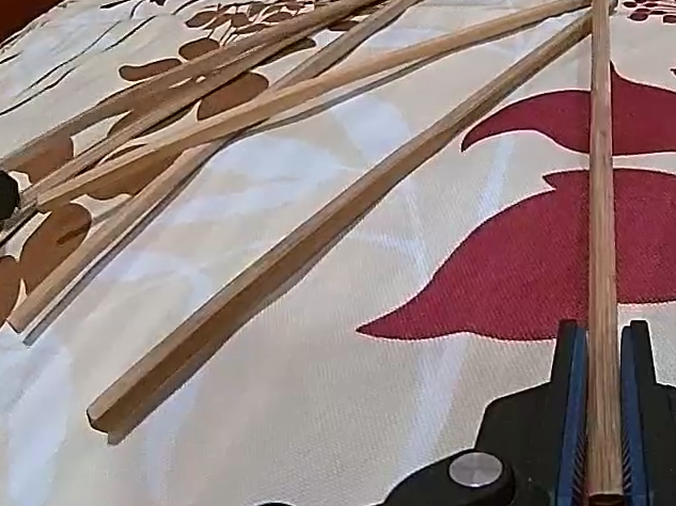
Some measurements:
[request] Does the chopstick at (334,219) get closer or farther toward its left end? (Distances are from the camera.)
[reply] Closer
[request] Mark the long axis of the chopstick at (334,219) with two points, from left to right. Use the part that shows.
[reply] (98,433) and (591,19)
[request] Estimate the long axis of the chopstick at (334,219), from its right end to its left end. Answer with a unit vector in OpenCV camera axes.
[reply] [-0.70, 0.60, -0.37]
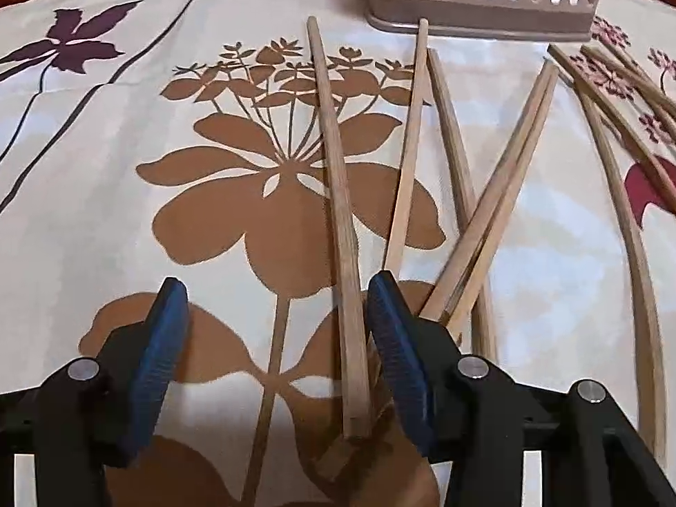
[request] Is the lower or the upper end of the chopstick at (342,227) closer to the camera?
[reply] Lower
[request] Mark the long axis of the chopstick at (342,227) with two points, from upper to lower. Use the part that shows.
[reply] (313,16) and (361,438)
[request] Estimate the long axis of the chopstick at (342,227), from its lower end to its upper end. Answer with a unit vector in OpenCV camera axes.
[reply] [-0.09, -0.84, 0.53]
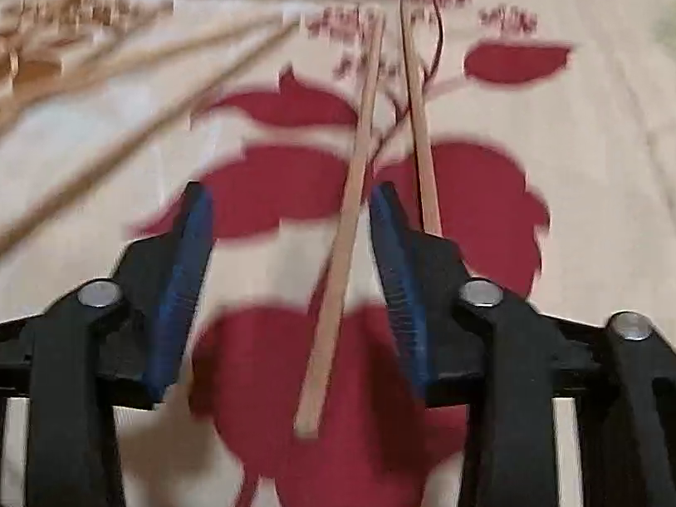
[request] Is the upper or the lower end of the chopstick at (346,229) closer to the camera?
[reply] Lower
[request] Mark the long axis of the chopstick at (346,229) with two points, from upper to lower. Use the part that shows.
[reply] (380,16) and (303,438)
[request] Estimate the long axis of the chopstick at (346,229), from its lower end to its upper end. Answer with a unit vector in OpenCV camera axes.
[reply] [0.14, -0.76, 0.64]
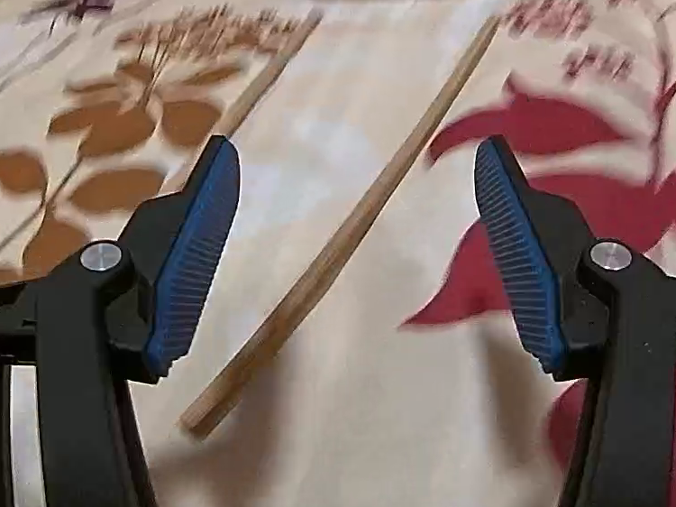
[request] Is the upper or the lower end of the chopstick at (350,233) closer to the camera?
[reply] Lower
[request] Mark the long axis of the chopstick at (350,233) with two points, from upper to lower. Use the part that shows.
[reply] (498,17) and (189,433)
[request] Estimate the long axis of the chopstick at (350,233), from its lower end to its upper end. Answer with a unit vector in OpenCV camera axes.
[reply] [0.51, -0.71, 0.48]
